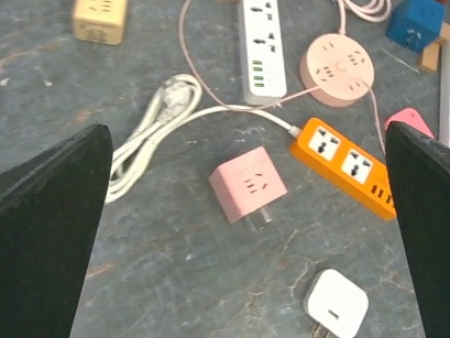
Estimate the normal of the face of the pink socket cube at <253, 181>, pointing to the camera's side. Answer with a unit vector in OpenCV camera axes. (0.20, -0.23, -0.95)
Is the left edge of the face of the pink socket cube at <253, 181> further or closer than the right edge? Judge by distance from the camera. closer
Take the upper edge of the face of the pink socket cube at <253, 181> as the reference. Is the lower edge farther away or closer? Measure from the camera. closer
